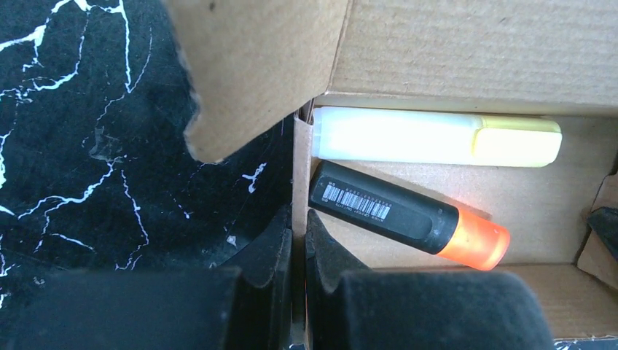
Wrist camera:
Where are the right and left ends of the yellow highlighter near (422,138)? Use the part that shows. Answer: (560,145) and (312,132)
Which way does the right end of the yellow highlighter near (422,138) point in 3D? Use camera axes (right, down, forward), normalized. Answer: x=1.00, y=0.04, z=0.07
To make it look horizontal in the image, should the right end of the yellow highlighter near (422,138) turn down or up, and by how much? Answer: turn it up by 3 deg
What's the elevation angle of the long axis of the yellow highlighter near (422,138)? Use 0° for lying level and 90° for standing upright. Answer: 15 deg
